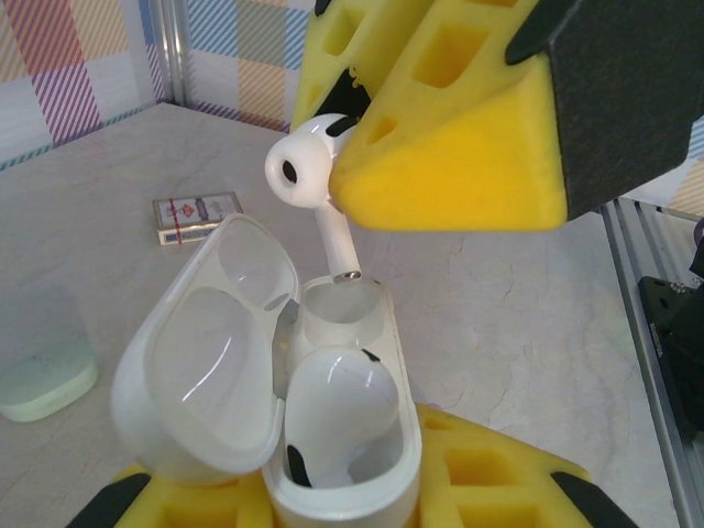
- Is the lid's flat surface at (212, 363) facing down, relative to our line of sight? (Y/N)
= N
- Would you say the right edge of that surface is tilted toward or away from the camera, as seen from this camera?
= Away.
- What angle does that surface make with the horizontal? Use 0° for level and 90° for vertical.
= 42°.
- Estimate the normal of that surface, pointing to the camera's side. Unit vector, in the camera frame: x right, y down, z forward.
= [0.72, -0.65, -0.25]
